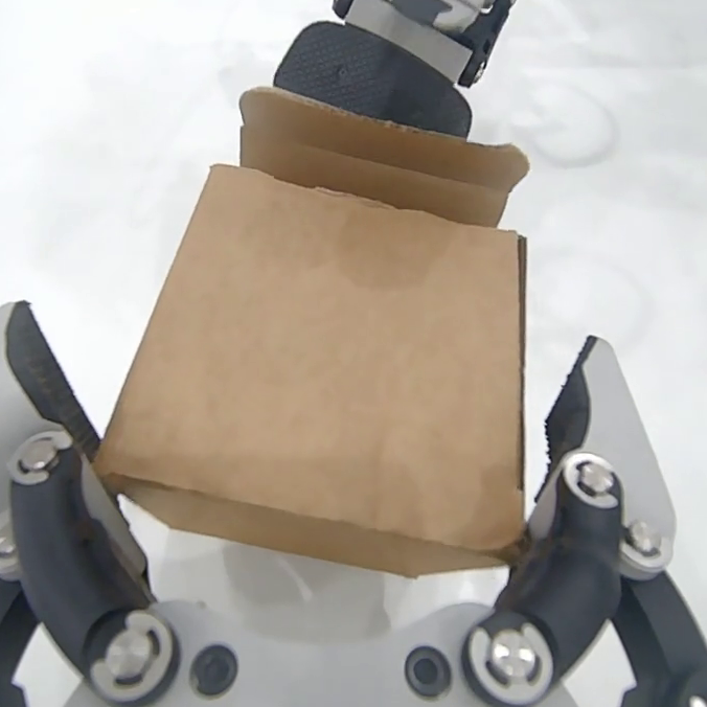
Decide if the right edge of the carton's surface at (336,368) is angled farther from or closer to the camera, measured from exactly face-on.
Farther from the camera.
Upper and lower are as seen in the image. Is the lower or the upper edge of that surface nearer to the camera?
The lower edge.
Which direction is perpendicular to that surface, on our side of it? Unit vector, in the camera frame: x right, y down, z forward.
[0.19, -0.46, -0.87]
